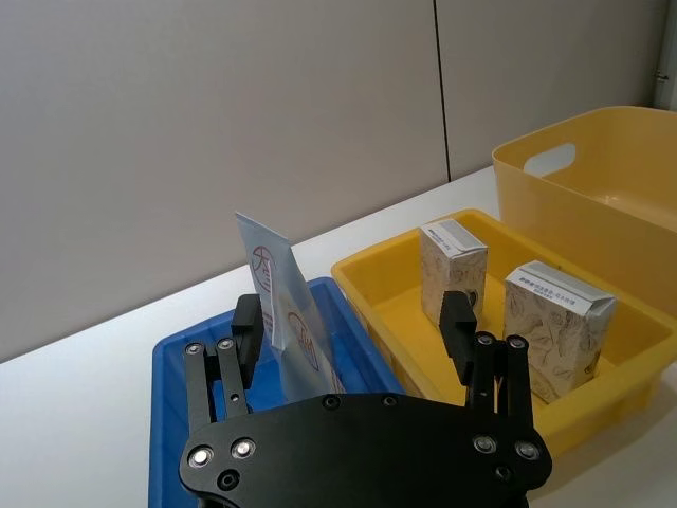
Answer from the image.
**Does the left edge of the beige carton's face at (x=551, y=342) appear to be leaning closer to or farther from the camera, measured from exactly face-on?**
farther

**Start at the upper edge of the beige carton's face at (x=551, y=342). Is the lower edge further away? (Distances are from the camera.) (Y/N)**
Y

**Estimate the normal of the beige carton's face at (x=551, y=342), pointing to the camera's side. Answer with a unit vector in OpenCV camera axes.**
x=-0.85, y=0.41, z=-0.33

